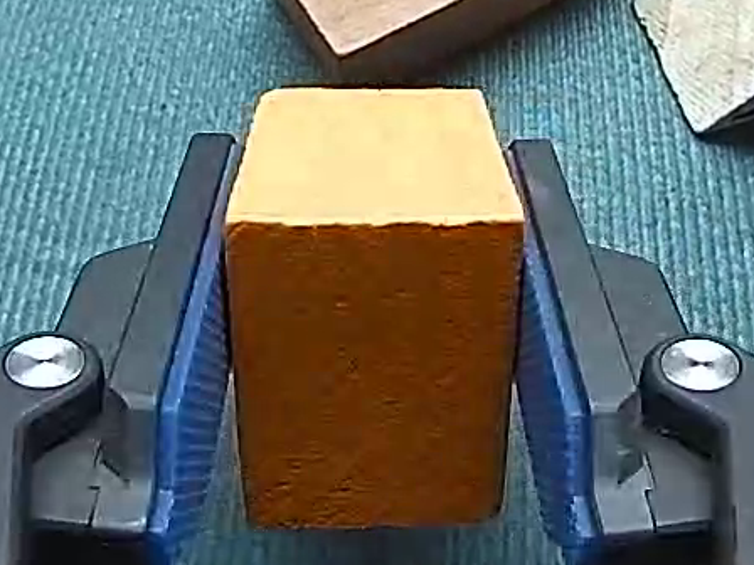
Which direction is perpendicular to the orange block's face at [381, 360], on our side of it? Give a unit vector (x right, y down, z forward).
x=-0.01, y=0.50, z=-0.87
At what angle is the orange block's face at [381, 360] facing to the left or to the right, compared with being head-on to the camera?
To the left by 1 deg.
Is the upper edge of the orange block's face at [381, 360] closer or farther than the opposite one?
Closer.
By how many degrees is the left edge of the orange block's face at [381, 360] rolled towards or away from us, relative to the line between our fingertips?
Away from us by 2 deg.
